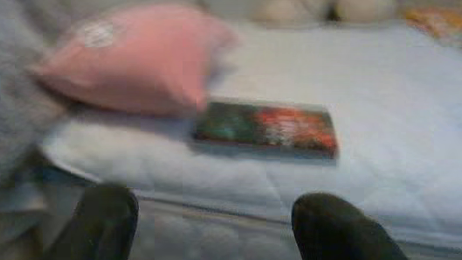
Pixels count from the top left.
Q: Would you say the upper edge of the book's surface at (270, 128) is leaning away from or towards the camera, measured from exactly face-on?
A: Away.
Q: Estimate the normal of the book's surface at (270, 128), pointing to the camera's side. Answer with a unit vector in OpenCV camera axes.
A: [0.06, -0.87, -0.48]
